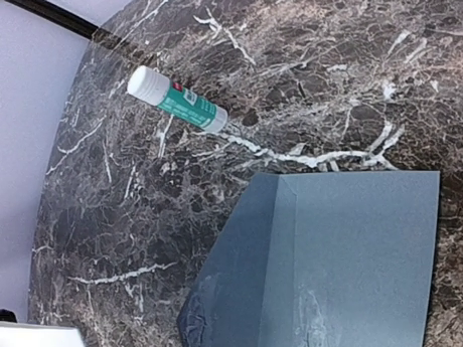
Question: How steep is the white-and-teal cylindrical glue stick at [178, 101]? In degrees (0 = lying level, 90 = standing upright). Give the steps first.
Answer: Ends: right [224, 126]; left [131, 77]
Axis, left to right (right, down, forward): x=0.68, y=0.29, z=0.67
Up: x=-0.68, y=-0.28, z=-0.68
Result: 90°

